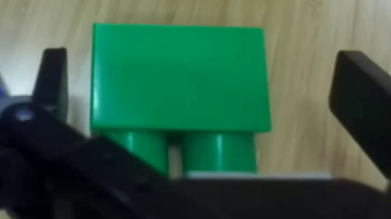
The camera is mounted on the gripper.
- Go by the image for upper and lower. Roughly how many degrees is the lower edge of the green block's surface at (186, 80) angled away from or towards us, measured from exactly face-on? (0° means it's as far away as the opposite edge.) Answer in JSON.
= {"direction": "towards", "degrees": 8}
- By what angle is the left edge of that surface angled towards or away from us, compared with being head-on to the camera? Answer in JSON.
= {"direction": "towards", "degrees": 8}
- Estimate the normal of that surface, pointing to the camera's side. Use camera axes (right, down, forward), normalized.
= (0.15, -0.08, -0.98)
